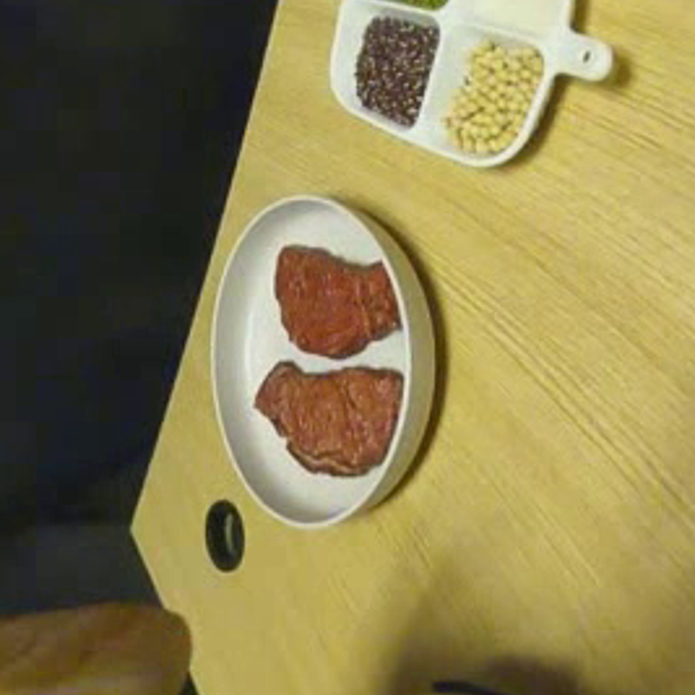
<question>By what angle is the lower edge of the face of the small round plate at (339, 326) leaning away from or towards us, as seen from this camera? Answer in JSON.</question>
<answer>{"direction": "towards", "degrees": 6}</answer>
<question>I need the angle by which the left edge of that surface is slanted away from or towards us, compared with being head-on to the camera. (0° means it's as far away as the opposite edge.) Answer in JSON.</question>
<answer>{"direction": "away", "degrees": 53}</answer>
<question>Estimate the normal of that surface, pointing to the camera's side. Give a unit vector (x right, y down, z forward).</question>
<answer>x=-0.79, y=-0.05, z=-0.61</answer>
